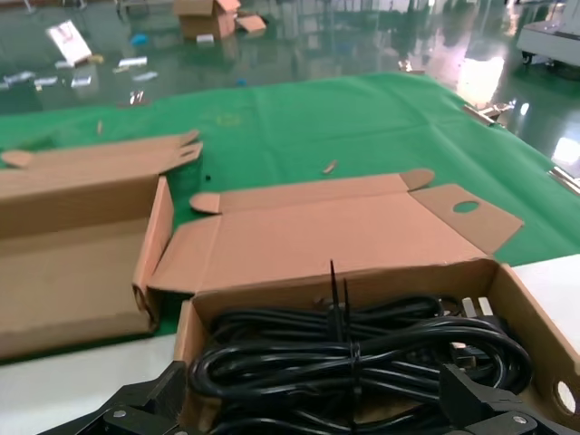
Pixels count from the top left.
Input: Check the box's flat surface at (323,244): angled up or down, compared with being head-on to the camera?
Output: Up
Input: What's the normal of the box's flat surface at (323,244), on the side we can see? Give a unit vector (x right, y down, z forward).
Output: x=-0.10, y=-0.92, z=-0.38
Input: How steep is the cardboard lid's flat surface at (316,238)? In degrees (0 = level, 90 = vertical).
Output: 17°
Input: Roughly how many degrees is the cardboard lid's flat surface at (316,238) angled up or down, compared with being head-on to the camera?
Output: Up by 64°
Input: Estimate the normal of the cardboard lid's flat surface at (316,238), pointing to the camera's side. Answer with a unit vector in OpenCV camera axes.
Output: x=-0.10, y=-0.92, z=-0.37
